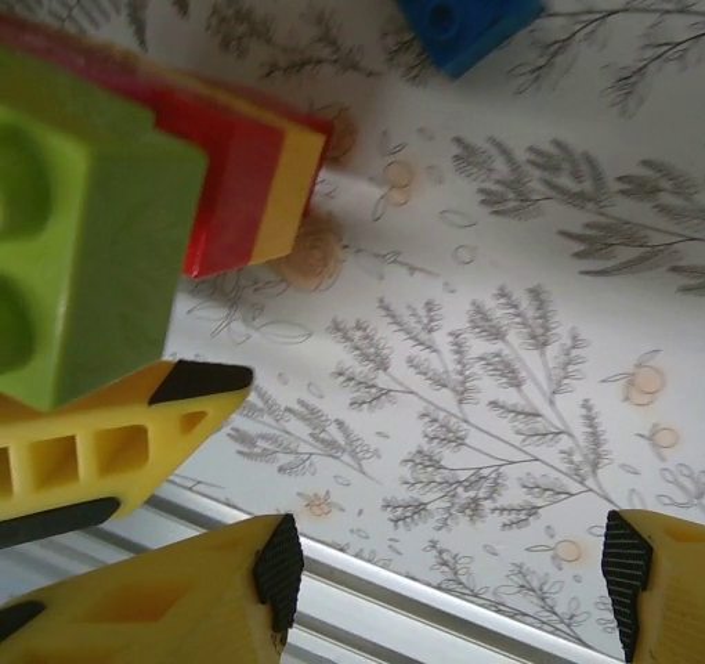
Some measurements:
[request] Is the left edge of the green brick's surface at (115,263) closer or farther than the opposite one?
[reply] Closer.
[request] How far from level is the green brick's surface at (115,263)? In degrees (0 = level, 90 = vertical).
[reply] 90°.
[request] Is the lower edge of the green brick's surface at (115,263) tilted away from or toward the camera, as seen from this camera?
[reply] Away.
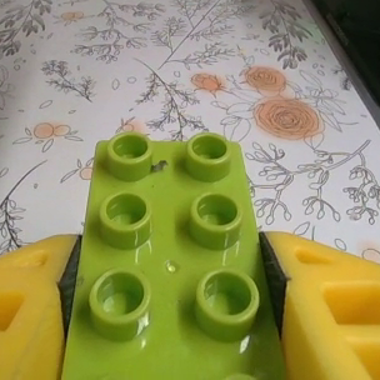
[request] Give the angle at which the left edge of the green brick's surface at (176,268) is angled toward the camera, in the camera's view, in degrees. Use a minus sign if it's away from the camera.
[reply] 4
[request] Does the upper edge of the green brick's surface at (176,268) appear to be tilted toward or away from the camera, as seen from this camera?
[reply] Away.
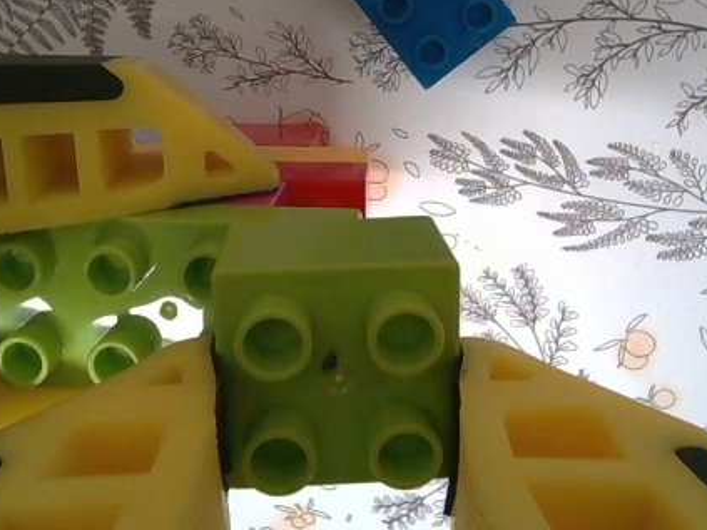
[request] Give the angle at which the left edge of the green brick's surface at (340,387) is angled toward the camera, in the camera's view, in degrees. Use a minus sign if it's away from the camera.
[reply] 1
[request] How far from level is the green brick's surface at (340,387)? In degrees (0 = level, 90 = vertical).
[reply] 7°.
